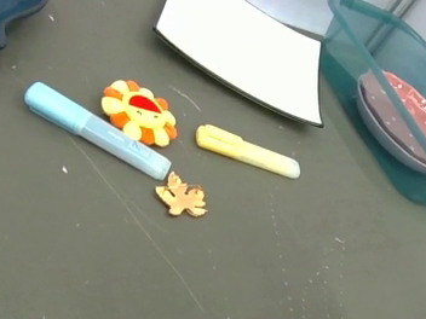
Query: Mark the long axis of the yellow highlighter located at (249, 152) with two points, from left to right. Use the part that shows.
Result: (196, 132) and (300, 172)
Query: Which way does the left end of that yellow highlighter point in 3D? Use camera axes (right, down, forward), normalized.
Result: (-0.88, -0.29, -0.37)
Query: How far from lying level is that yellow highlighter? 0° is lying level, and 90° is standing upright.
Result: 2 degrees
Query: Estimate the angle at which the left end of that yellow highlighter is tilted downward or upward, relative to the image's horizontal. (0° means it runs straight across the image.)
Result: up by 21 degrees
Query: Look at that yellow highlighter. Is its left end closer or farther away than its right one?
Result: closer
